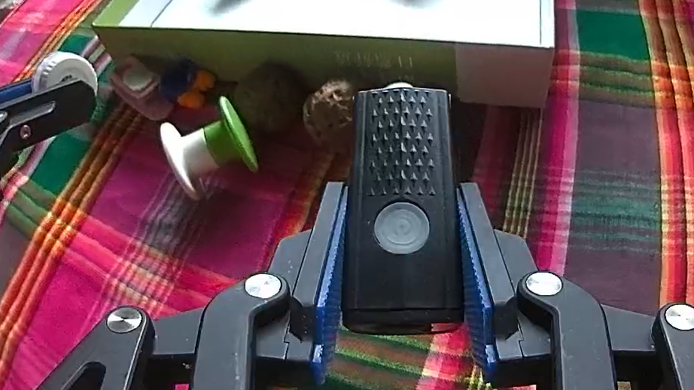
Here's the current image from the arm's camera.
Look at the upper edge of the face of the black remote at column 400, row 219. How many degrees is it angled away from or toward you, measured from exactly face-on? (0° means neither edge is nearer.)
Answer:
21° away from me
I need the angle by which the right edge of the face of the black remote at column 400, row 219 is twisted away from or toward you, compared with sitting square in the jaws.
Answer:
6° toward me
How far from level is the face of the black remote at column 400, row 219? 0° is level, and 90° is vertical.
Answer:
5°
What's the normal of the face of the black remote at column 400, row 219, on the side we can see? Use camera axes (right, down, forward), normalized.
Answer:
x=-0.19, y=-0.41, z=-0.89
